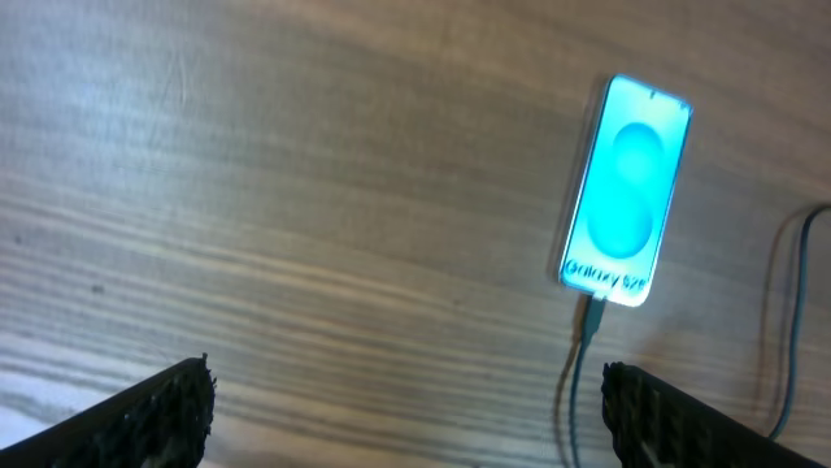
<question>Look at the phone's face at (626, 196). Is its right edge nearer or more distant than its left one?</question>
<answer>More distant.</answer>
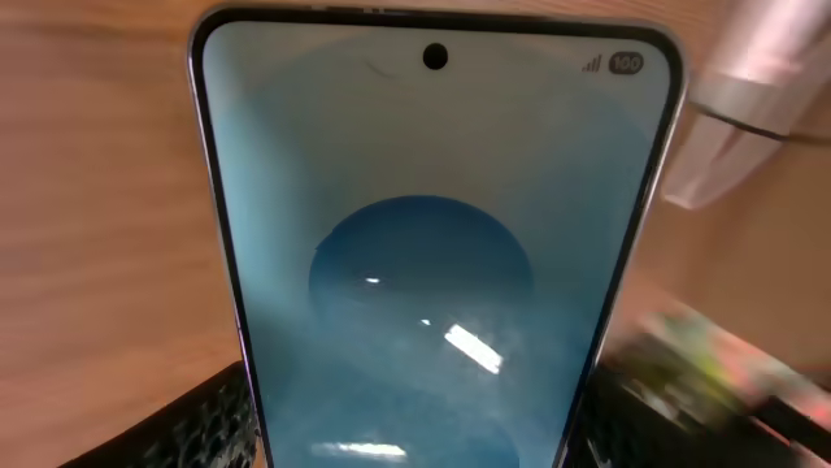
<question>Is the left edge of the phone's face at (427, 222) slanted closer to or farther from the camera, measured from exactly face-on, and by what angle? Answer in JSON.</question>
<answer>{"direction": "closer", "degrees": 1}</answer>
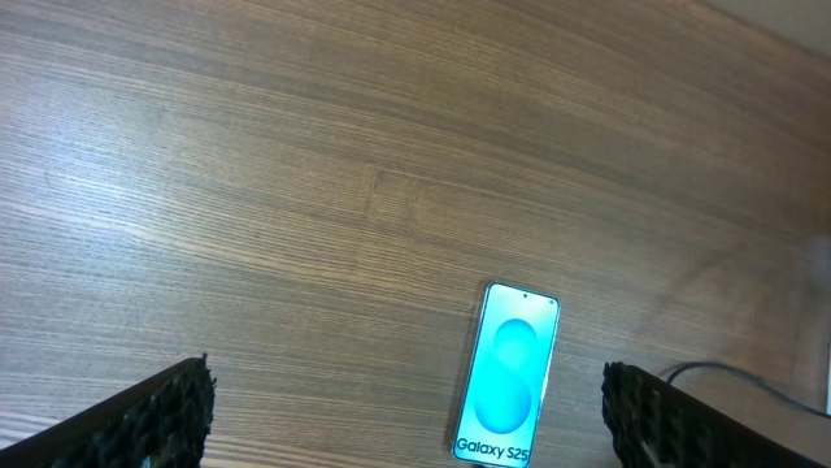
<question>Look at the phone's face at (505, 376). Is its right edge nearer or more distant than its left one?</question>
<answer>More distant.</answer>
